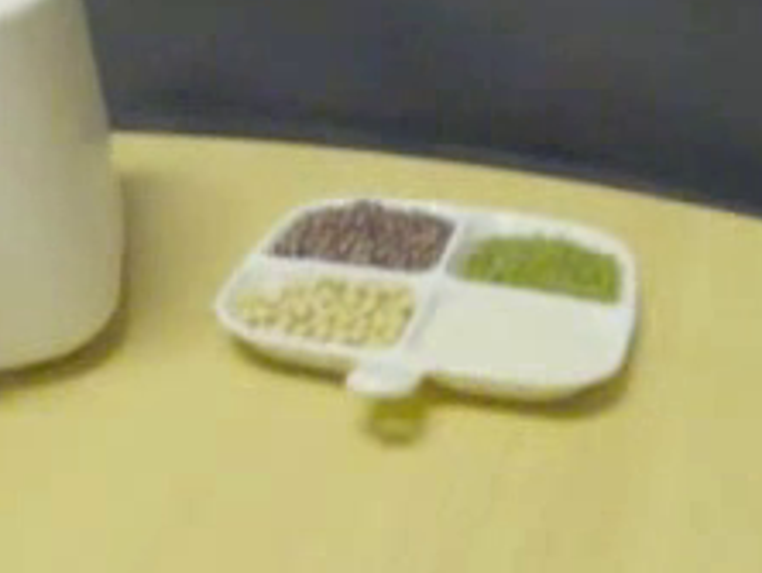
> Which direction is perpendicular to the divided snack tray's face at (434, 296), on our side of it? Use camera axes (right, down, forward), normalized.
[0.03, -0.87, -0.49]
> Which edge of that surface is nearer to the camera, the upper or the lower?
Lower.
